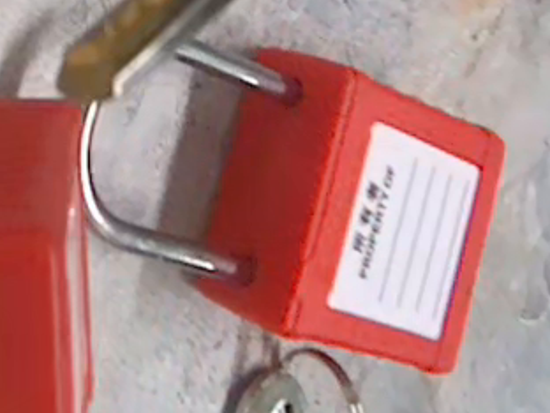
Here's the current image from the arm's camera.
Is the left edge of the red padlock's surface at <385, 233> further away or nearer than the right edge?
nearer
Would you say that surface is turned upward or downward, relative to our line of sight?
down
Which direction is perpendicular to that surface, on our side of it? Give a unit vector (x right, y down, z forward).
[0.72, 0.26, -0.65]
